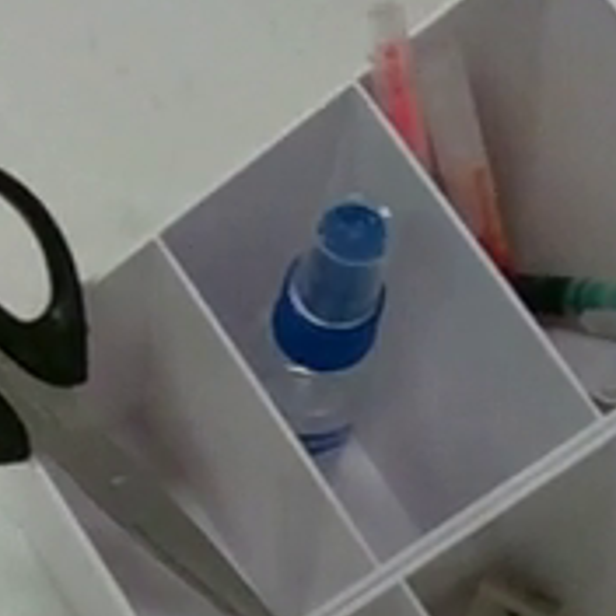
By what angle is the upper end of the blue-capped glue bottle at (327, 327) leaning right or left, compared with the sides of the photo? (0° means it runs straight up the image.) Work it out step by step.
Ends: upper (352, 196); lower (303, 454)
Result: Right by 11°.
